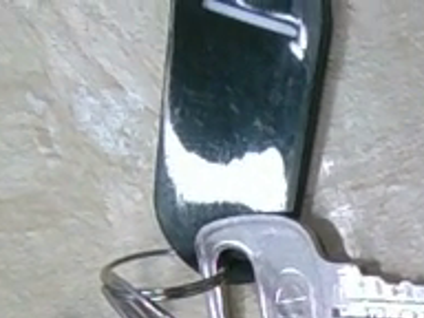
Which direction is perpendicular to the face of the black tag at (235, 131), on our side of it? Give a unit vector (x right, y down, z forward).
x=-0.53, y=0.08, z=-0.85
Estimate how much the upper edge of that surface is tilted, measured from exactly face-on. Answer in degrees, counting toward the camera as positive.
3
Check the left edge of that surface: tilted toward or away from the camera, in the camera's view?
Away.
